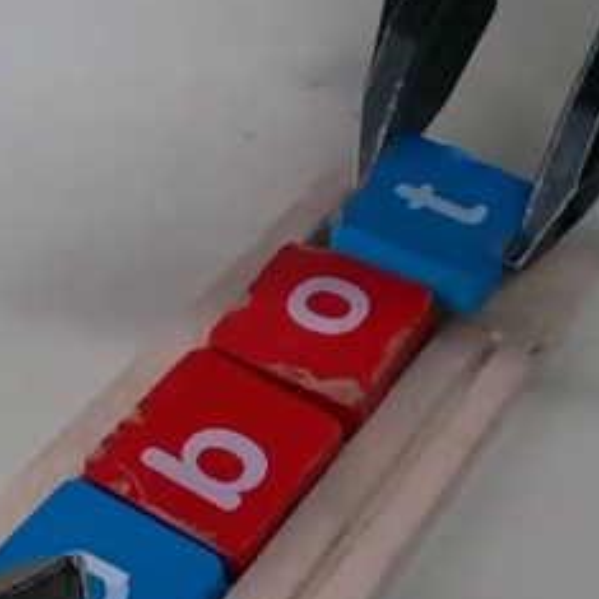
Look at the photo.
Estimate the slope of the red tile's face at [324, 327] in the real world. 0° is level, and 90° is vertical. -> 2°
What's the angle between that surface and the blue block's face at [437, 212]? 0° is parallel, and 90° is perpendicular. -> 5°
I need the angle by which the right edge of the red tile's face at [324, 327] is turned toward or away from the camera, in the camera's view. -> away from the camera by 3°
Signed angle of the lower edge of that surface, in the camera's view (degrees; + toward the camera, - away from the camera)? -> 45
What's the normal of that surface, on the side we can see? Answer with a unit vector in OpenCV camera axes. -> x=0.01, y=-0.73, z=-0.69
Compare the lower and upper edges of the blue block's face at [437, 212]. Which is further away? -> the upper edge
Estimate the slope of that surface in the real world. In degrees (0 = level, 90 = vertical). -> 6°
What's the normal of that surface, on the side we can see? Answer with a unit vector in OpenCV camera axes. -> x=0.02, y=-0.66, z=-0.75
